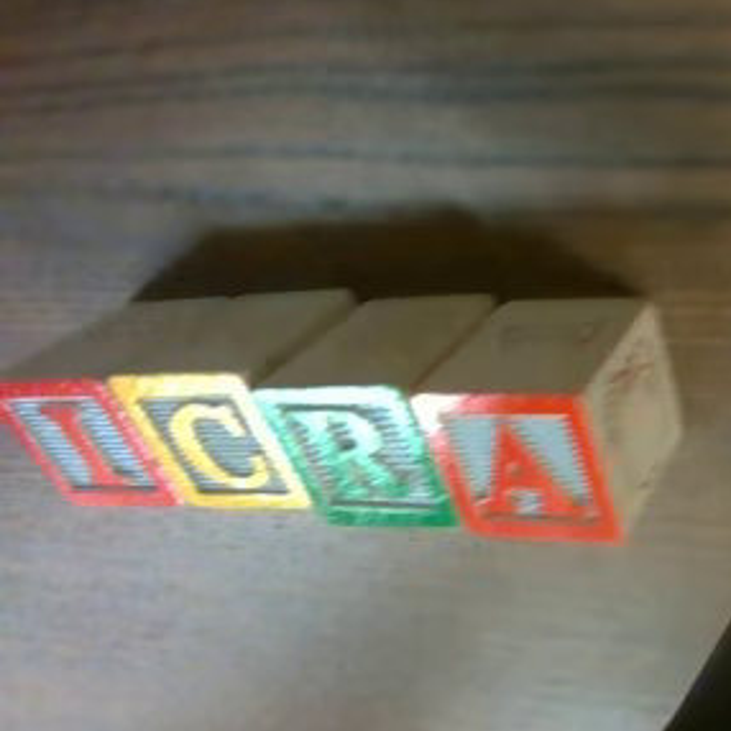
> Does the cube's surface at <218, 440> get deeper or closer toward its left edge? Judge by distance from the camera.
Deeper
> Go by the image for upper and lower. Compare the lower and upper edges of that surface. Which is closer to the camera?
Upper
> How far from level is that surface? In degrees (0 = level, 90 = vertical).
1 degree
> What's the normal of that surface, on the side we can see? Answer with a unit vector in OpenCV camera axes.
x=-0.58, y=0.52, z=-0.63
